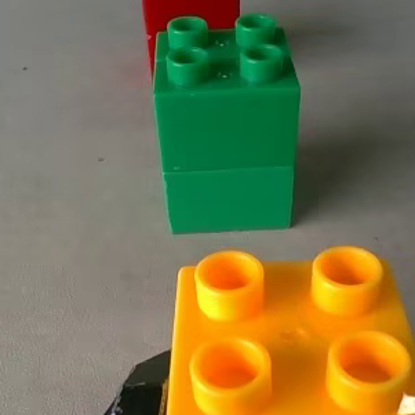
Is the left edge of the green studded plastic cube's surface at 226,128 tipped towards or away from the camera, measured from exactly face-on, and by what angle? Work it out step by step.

Normal (right, down, forward): (0.01, 0.56, -0.83)
Result: 2 degrees towards the camera

